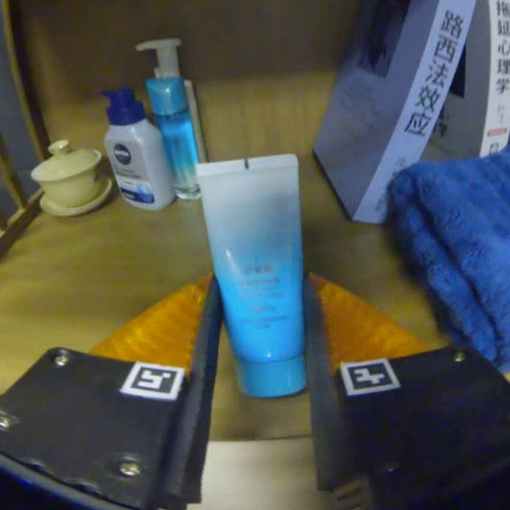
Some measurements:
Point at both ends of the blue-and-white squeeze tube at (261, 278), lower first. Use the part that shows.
(275, 397) and (248, 156)
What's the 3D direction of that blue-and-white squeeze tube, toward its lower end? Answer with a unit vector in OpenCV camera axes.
(0.09, 0.95, 0.31)
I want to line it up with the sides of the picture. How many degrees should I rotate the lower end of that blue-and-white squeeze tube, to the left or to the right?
Turn it left by 6 degrees
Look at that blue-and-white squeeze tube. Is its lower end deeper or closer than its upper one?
Deeper
